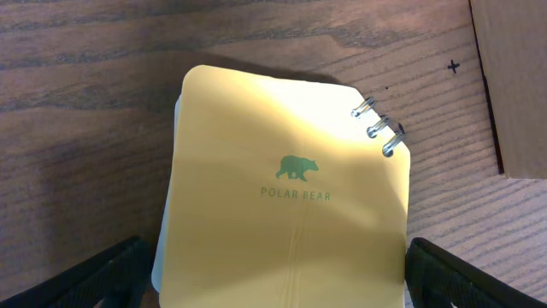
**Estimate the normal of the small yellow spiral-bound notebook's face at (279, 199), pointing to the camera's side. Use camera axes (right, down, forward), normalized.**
(0.16, -0.10, -0.98)

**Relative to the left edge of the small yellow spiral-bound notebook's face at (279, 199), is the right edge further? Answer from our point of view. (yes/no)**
yes

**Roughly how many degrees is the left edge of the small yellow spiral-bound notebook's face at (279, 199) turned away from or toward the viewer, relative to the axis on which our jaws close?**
toward by 10°

